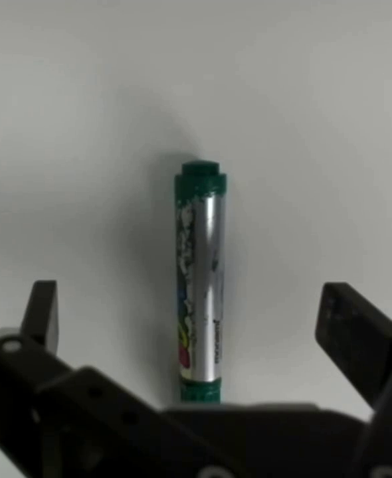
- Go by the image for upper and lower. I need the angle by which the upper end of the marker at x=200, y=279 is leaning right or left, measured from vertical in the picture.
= Left by 1 deg
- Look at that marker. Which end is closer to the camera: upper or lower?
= Upper
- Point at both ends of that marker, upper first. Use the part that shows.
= x=199, y=160 and x=202, y=402
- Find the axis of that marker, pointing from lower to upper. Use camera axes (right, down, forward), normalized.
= [-0.01, -0.97, -0.22]
